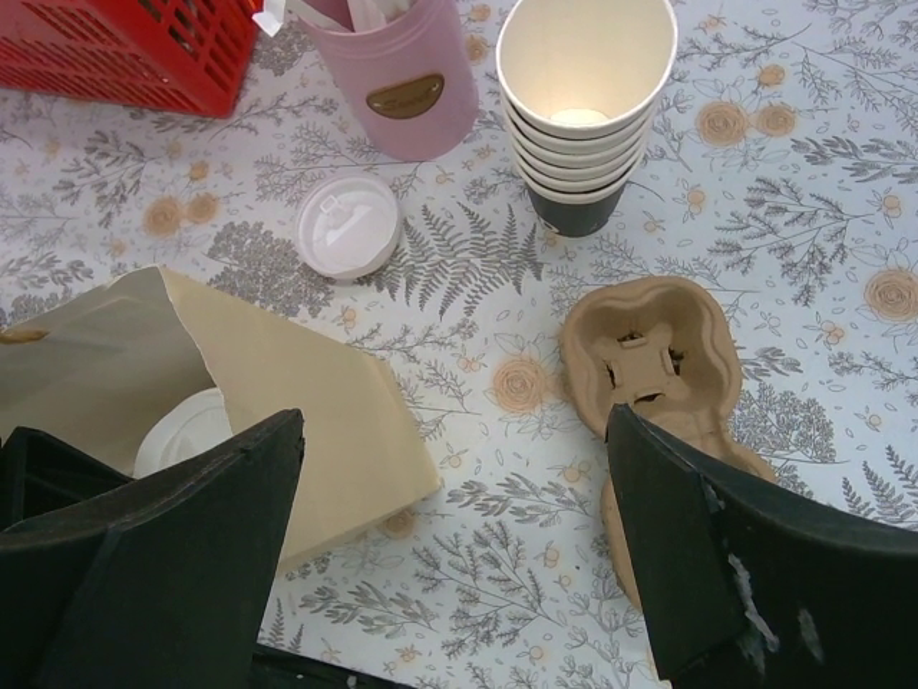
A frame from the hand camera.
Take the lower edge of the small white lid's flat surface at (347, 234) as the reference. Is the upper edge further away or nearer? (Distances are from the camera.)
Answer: Further away.
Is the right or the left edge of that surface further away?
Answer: Left.
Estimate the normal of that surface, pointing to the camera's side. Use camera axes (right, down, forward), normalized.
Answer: [-0.18, -0.24, -0.95]
